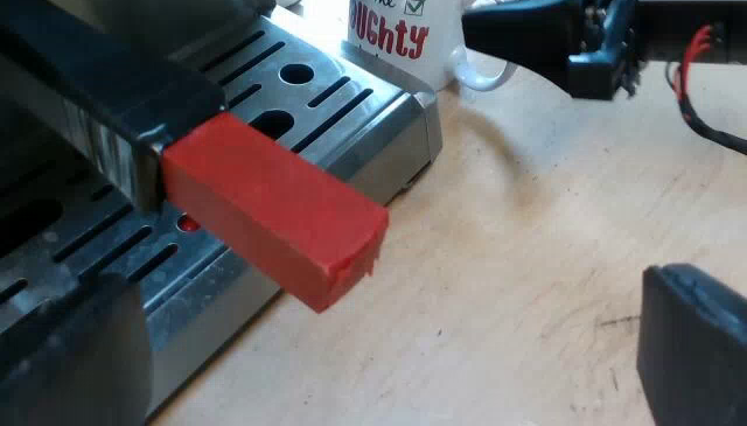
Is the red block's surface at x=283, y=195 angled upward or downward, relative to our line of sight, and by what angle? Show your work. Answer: Normal (right, down, forward): [0.09, -0.63, -0.77]
Result: 41° upward
